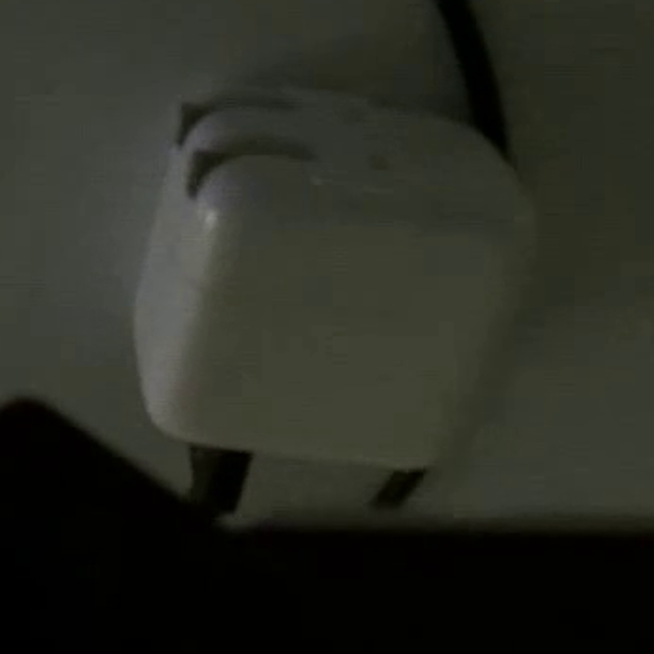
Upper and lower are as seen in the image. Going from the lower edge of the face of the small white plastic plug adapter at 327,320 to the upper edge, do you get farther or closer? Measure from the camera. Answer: closer
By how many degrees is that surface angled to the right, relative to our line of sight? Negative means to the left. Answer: 15
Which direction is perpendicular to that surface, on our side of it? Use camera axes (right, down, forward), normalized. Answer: (0.21, 0.59, -0.78)
